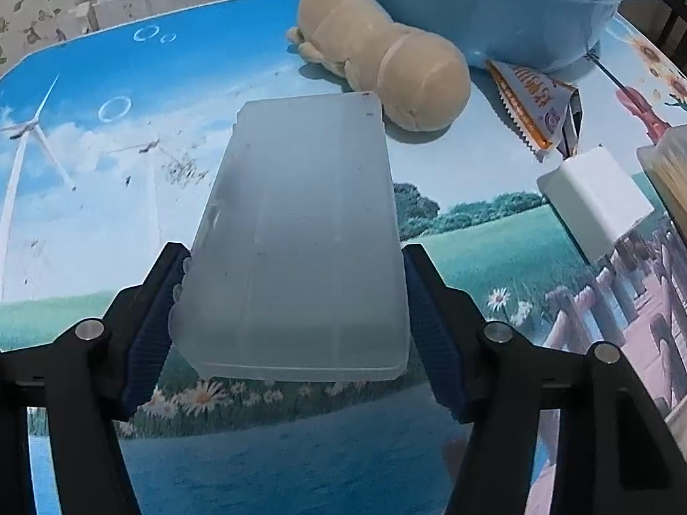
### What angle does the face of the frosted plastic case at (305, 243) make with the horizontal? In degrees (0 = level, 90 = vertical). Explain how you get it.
Normal (right, down, forward): x=0.07, y=-0.53, z=-0.84
Up: x=0.06, y=-0.43, z=-0.90
Result: 7 deg.

